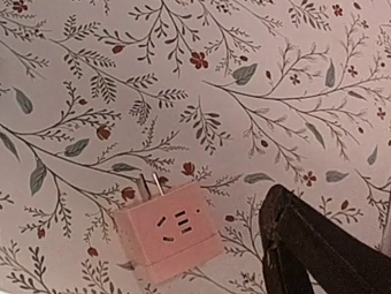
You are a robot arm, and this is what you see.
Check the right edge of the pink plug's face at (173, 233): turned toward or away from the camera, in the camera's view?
Away
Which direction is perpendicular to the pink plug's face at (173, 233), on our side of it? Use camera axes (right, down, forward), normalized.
(0.32, -0.17, -0.93)
